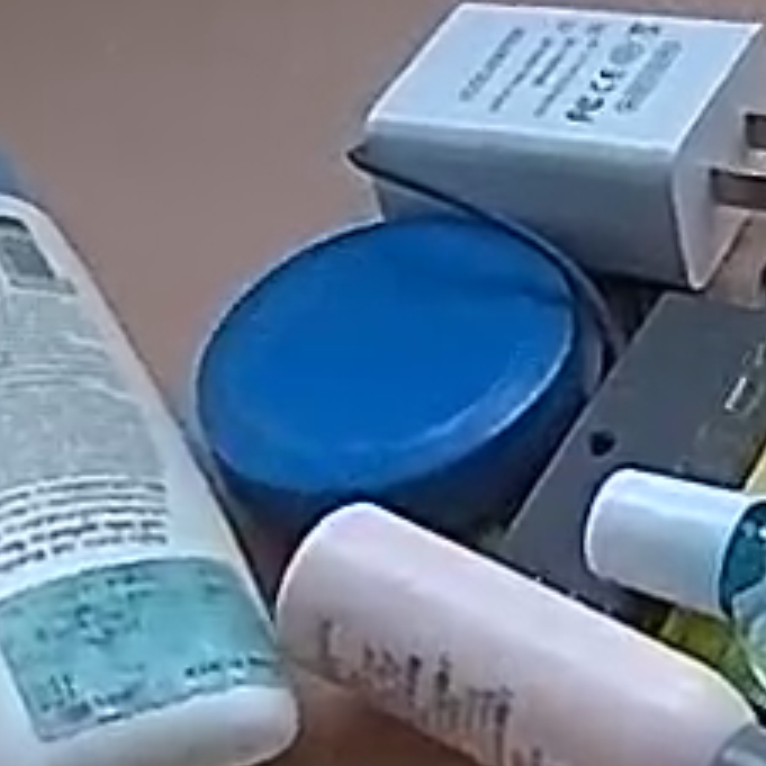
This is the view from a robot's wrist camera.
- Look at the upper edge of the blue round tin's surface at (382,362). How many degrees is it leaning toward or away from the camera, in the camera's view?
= 45° away from the camera
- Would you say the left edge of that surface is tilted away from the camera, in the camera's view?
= yes
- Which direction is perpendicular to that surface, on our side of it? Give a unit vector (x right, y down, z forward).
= [-0.27, -0.67, -0.69]
